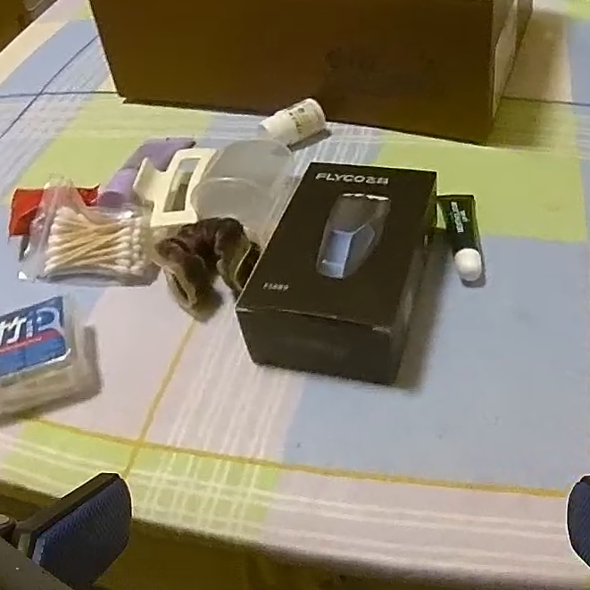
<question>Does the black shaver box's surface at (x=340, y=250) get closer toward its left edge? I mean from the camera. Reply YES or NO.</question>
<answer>NO</answer>
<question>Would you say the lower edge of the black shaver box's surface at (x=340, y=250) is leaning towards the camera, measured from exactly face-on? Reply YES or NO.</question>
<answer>YES</answer>
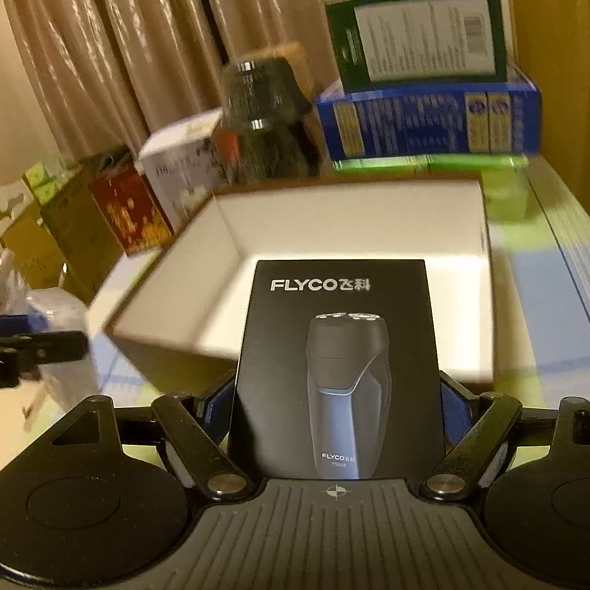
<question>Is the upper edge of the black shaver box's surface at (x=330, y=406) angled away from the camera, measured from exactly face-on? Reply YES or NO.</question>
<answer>YES</answer>
